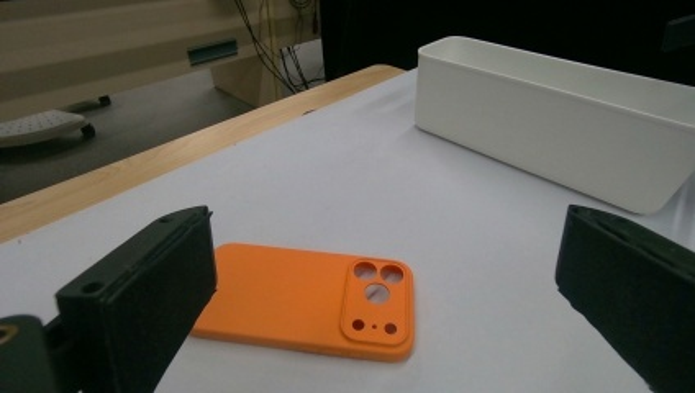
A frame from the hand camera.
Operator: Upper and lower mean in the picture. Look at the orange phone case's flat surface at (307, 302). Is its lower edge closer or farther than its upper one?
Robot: Closer.
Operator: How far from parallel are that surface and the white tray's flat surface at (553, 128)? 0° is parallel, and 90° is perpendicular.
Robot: 88 degrees.
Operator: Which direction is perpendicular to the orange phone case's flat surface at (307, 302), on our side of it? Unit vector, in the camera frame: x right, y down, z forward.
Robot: (0.00, -0.77, -0.64)
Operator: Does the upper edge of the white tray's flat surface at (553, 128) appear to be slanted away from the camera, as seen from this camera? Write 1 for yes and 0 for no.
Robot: 0
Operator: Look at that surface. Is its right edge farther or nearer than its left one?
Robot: Nearer.
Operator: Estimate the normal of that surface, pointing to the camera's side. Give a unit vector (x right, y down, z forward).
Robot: (-0.67, 0.50, -0.55)
